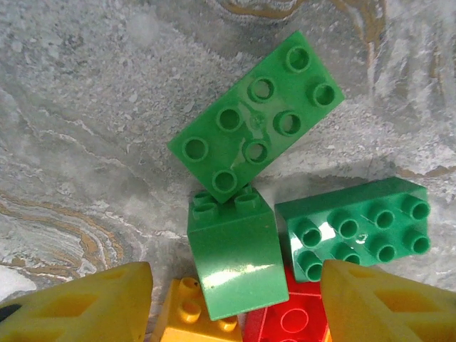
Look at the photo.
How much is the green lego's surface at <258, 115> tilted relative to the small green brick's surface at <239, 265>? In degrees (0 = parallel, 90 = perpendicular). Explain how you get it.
Normal (right, down, forward): [0.11, 0.21, -0.97]
Other normal: [0.11, 0.20, -0.97]
Result: 1°

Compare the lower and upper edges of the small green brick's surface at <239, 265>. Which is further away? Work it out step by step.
Normal (right, down, forward): [0.11, 0.20, -0.97]
Result: lower

